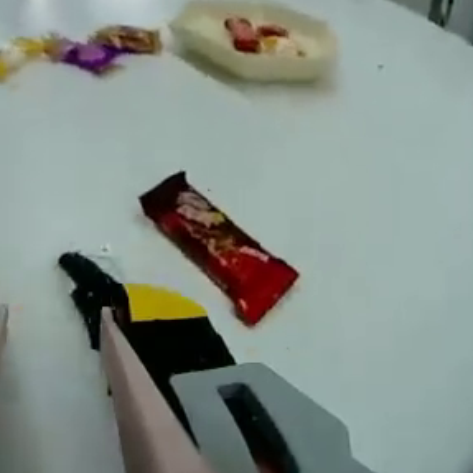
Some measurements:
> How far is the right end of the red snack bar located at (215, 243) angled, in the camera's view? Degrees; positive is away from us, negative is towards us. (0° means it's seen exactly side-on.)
-15
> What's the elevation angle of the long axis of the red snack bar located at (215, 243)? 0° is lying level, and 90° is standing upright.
2°.
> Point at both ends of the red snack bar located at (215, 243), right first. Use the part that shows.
(277, 302) and (151, 185)
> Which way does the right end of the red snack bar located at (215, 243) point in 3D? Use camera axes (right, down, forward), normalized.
[0.74, 0.64, -0.22]
